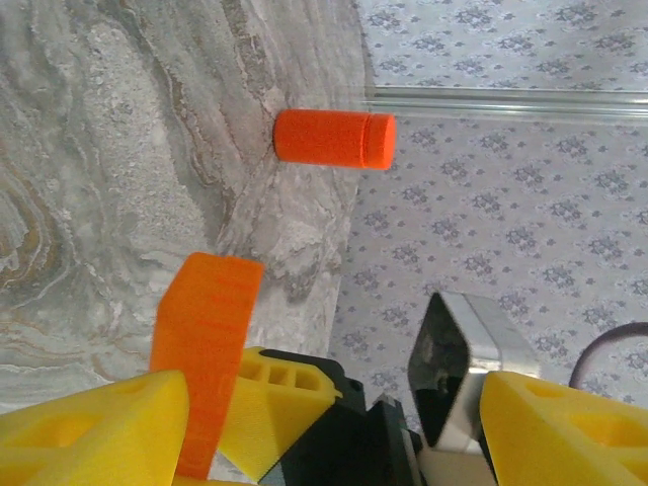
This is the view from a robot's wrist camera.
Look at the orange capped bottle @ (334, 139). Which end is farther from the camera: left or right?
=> Left
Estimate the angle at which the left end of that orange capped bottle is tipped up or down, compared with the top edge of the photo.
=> Up by 4°
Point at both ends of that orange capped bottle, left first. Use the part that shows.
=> (272, 135) and (395, 143)
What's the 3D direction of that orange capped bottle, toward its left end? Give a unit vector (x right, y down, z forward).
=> x=-0.93, y=-0.15, z=0.34
